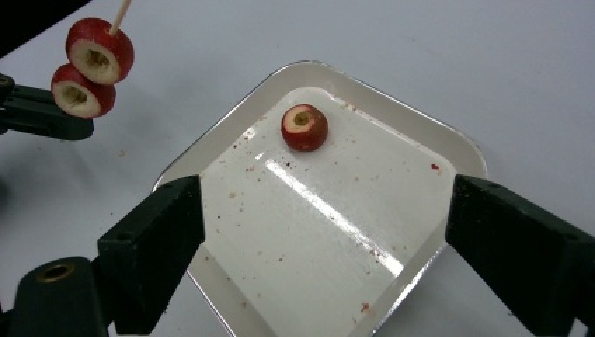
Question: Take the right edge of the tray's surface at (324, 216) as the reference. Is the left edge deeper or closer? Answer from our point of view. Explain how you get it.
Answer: Normal (right, down, forward): [-0.23, -0.48, -0.85]
Result: Deeper.

